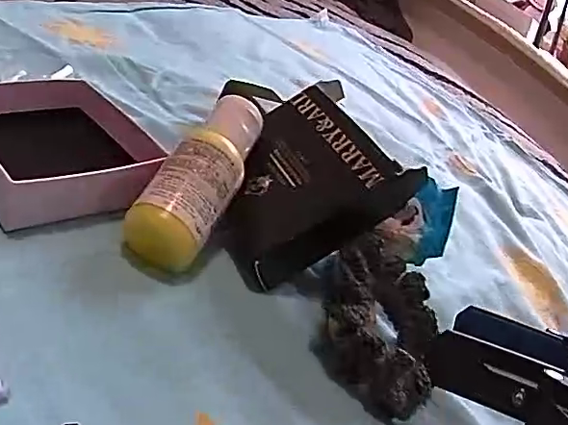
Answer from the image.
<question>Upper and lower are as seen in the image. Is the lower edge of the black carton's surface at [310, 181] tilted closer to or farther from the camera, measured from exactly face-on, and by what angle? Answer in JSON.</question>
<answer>{"direction": "closer", "degrees": 41}</answer>
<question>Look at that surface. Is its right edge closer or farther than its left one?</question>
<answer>closer</answer>
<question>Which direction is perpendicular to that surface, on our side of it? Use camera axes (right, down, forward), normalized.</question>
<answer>x=-0.26, y=-0.61, z=-0.75</answer>
